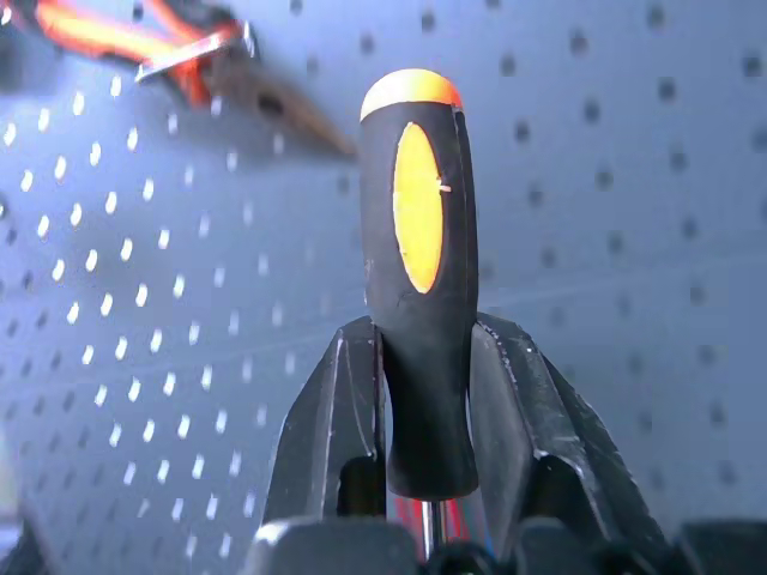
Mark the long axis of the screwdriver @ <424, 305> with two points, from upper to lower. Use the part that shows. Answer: <413, 69> and <434, 550>
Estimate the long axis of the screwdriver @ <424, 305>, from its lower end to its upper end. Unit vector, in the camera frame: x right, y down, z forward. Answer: (-0.05, -1.00, -0.05)
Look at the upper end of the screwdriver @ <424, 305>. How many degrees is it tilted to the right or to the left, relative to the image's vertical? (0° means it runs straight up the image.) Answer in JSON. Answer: {"direction": "left", "degrees": 3}
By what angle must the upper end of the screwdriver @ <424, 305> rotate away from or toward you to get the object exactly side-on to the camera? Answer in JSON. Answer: {"turn": "away", "degrees": 7}
